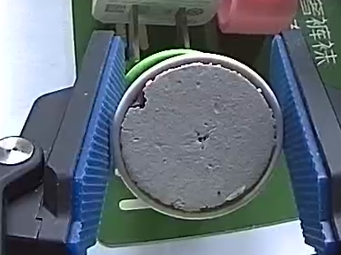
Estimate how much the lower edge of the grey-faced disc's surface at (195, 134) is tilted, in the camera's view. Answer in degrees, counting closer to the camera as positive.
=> -3
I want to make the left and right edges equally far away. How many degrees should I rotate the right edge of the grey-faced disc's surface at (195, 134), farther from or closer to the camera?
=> turn it 8 degrees closer to the camera
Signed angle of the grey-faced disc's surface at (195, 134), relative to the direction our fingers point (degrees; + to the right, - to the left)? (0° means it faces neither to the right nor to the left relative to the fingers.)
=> 8
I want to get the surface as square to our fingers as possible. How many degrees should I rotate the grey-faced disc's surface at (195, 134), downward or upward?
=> turn it 37 degrees down
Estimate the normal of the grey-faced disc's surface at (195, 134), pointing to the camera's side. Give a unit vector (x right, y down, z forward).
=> x=0.09, y=0.03, z=-1.00
